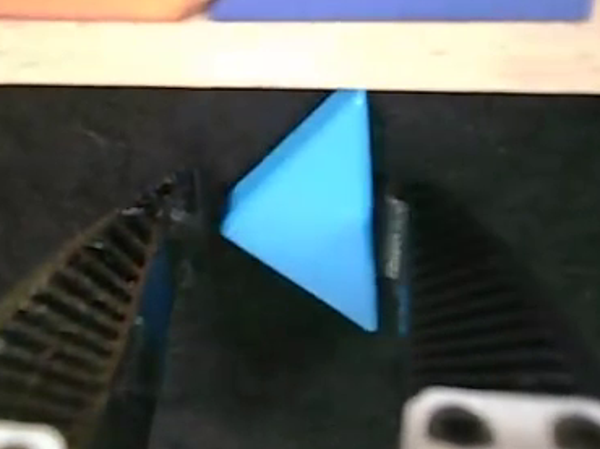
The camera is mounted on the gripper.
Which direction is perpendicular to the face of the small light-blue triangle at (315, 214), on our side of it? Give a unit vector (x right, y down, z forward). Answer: (-0.05, 0.62, -0.78)
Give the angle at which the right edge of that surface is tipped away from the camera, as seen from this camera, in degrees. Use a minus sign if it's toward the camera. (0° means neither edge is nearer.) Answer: -3
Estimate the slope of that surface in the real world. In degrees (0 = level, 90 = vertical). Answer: 2 degrees
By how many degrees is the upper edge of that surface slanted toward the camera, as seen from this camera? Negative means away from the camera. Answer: 38
